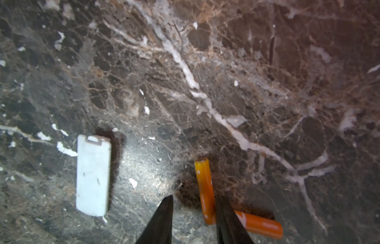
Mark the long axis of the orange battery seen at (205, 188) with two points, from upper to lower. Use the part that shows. (201, 158) and (210, 224)
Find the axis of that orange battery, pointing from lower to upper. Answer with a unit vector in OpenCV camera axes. (-0.15, -0.99, -0.05)
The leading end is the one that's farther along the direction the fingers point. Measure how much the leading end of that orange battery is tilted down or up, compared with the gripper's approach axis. Up by 68 degrees
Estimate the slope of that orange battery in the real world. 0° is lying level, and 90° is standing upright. 0 degrees
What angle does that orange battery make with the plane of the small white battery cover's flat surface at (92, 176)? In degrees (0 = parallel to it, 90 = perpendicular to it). 6 degrees
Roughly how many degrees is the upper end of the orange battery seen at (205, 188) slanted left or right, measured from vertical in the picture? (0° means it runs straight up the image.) Left by 8 degrees
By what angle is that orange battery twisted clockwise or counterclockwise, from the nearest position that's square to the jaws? Counterclockwise by 9 degrees
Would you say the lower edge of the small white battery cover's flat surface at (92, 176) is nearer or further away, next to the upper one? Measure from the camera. Further away
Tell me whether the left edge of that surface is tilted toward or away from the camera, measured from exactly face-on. Away
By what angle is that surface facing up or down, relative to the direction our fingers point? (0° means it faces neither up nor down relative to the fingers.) Up by 15 degrees
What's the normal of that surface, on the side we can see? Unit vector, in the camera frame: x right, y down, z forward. (-0.10, 0.18, -0.98)
